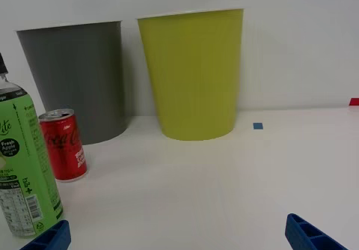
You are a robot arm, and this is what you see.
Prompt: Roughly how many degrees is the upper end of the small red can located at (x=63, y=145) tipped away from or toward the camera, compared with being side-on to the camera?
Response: 21 degrees toward the camera

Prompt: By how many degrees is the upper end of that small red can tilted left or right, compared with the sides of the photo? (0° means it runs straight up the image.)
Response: 13 degrees left

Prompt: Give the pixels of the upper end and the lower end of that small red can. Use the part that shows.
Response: (x=55, y=109) and (x=72, y=180)

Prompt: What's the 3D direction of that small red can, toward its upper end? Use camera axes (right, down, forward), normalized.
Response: (-0.06, -0.94, -0.34)

